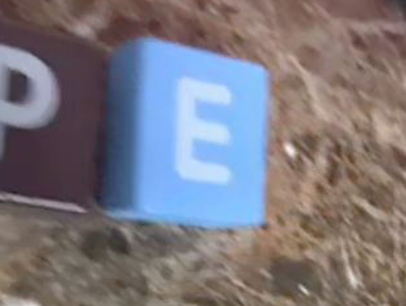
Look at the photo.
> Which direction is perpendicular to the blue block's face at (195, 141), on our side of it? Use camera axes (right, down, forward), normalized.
x=0.54, y=-0.11, z=-0.84
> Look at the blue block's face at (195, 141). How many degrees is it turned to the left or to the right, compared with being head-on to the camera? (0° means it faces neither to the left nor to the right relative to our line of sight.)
to the right by 32 deg
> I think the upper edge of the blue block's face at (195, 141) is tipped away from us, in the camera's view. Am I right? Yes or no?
yes
